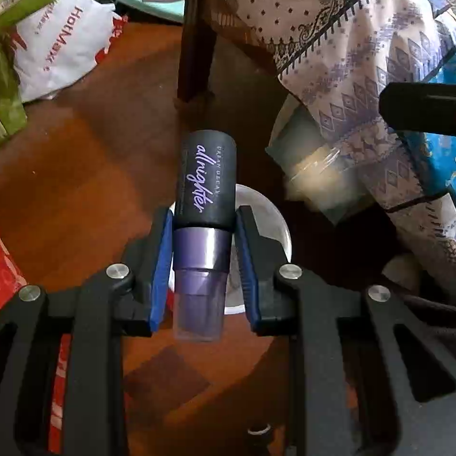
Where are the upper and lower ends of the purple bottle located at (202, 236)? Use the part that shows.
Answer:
(210, 130) and (194, 340)
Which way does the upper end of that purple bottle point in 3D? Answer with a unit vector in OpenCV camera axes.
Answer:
[0.05, -0.99, 0.16]
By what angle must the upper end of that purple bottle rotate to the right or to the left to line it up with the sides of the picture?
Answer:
Turn it 4 degrees left
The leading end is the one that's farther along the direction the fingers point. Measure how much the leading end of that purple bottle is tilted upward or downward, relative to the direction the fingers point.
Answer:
49 degrees up
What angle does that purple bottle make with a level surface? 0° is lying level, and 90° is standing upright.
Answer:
3 degrees
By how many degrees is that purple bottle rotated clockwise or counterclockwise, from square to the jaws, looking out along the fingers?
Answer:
5 degrees CW
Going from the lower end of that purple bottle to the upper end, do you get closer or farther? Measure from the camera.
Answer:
Farther
